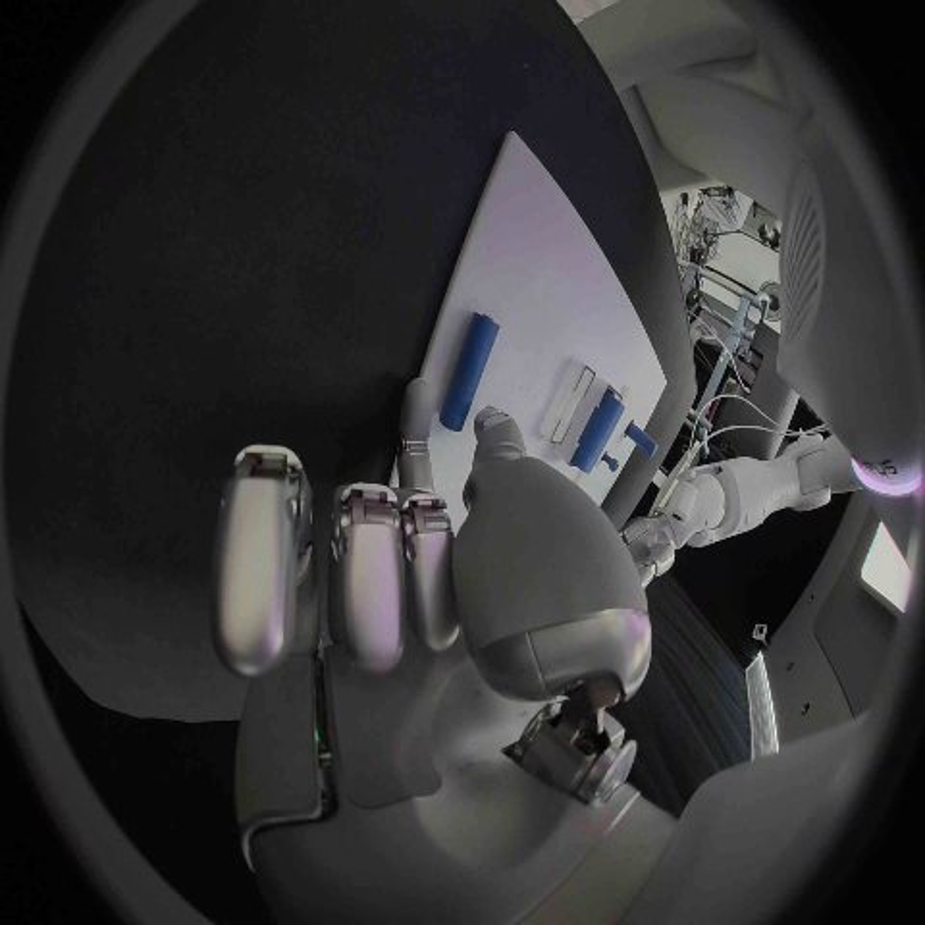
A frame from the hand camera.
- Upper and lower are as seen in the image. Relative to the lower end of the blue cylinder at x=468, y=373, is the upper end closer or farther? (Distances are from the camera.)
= closer
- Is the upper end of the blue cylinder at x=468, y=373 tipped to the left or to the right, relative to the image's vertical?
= right
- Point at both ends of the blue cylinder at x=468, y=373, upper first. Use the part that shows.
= x=487, y=316 and x=449, y=429
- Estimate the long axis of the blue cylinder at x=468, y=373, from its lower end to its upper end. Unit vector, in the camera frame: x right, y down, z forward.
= [0.38, -0.82, -0.43]
